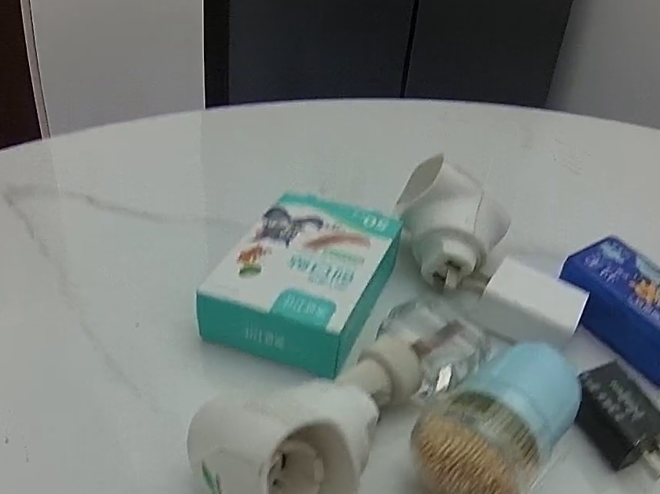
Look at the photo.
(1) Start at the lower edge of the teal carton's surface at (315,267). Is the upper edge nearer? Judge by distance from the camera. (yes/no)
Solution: no
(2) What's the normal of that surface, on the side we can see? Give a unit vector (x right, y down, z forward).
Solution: [0.08, -0.81, -0.58]
